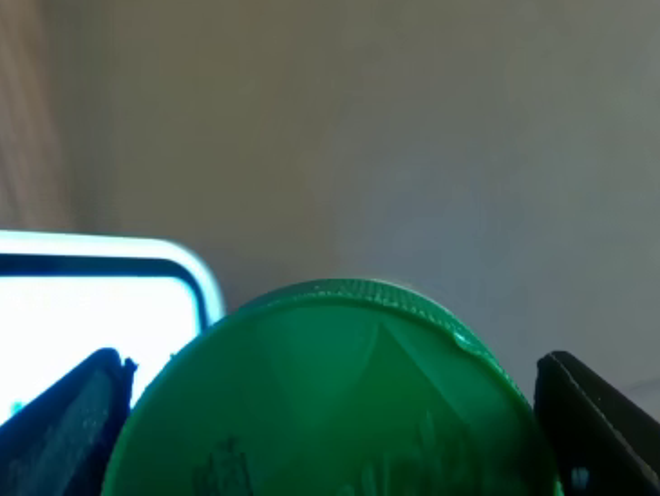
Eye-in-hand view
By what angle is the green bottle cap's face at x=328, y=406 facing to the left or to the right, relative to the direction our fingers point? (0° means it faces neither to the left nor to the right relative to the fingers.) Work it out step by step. Normal (right, down, forward): [-0.04, 0.10, -0.99]
Fingers: [0.04, -0.53, 0.84]
Result: 0°
